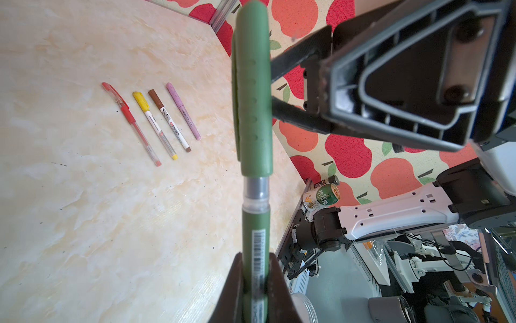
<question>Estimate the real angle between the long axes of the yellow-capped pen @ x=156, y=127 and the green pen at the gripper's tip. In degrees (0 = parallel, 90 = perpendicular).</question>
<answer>30°</answer>
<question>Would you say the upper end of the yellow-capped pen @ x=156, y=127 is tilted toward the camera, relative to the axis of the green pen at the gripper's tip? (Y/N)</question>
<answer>N</answer>
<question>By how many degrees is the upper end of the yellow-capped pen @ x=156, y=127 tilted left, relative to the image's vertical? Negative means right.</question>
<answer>31</answer>
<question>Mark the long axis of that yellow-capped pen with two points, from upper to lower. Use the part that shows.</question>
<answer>x=135, y=91 and x=175, y=159</answer>
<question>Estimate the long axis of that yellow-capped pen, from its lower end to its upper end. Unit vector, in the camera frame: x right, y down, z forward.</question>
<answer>[-0.52, -0.85, -0.06]</answer>
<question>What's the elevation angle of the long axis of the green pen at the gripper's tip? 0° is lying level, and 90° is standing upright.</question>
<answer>29°</answer>
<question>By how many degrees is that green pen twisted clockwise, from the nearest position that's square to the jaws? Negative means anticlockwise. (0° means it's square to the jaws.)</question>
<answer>-2</answer>
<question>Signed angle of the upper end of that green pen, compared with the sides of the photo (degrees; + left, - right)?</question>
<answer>2</answer>
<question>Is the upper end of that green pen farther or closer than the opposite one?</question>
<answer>closer</answer>
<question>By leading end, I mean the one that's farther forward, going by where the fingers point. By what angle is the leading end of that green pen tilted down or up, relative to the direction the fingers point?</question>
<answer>up by 71°</answer>
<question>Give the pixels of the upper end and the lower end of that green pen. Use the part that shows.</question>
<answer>x=248, y=0 and x=259, y=322</answer>
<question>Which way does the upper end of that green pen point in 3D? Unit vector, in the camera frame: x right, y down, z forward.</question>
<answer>[-0.03, -0.99, -0.15]</answer>
